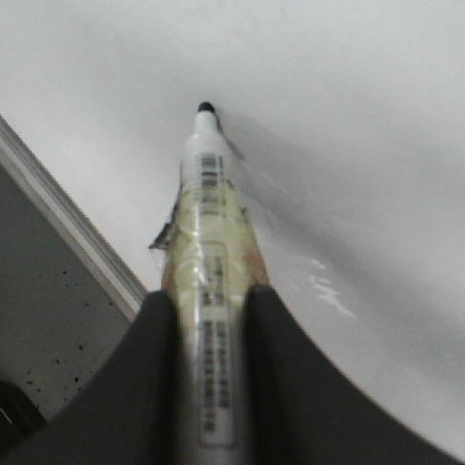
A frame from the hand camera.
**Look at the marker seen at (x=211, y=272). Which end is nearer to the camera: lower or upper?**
lower

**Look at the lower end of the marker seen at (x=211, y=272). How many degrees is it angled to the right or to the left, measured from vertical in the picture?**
0°

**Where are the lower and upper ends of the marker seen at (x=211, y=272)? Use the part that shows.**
(x=211, y=464) and (x=211, y=102)

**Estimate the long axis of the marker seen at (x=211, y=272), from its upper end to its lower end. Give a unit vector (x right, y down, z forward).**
x=0.03, y=0.70, z=-0.72

